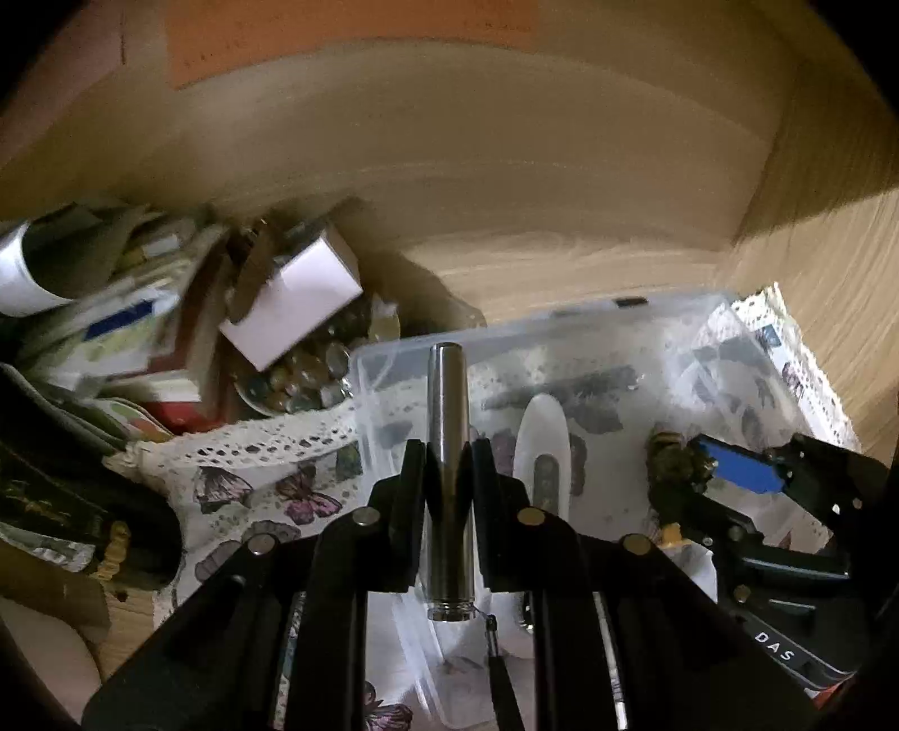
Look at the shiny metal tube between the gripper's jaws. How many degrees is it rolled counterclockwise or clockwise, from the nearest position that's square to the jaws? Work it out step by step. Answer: Ends: upper (446,342); lower (448,621)
Axis, lower to upper (right, down, forward): [-0.01, -0.89, 0.46]
Fingers: [-0.01, -0.27, 0.96]
Result: 1° counterclockwise
